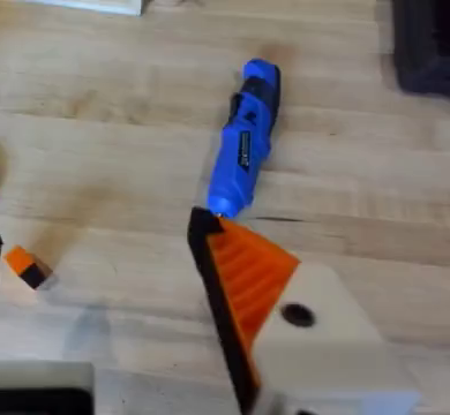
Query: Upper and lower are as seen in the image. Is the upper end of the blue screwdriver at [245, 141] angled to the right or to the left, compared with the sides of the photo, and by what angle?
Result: To the right by 15 degrees
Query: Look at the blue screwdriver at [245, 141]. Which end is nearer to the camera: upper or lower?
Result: The lower end
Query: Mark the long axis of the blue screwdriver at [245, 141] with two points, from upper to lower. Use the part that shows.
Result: [267, 60] and [224, 216]
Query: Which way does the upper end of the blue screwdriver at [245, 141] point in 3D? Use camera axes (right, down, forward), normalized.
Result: x=0.23, y=-0.87, z=0.44
